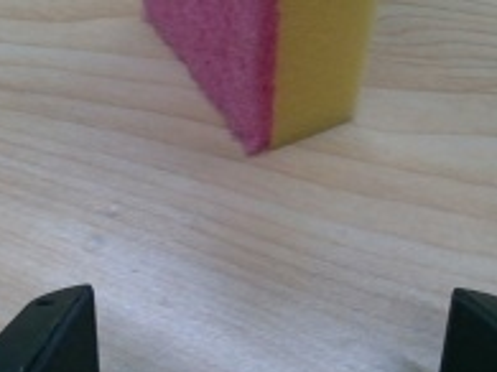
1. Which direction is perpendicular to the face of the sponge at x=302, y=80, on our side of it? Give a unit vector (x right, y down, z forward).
(0.44, 0.64, -0.62)
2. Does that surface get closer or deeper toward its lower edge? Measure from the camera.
deeper
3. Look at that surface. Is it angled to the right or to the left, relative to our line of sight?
right
